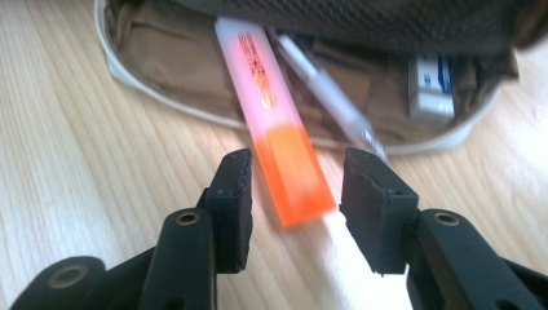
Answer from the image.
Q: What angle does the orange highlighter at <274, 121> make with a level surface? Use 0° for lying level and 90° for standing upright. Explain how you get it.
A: Ends: upper <235, 13>; lower <310, 220>
Axis, lower to upper (right, down, forward): (-0.31, -0.90, 0.32)
Up: (0.03, -0.37, -0.93)
Result: 2°.
